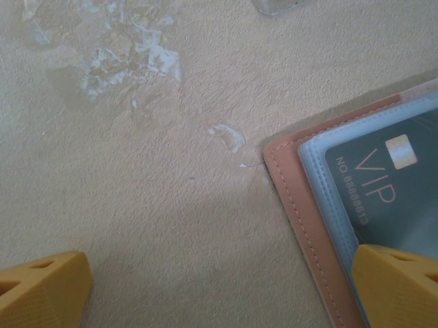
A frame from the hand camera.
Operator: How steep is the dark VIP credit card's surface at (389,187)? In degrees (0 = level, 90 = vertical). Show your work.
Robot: Normal (right, down, forward): (0.05, -0.15, -0.99)
Up: (0.05, -0.15, -0.99)
Result: 0°.
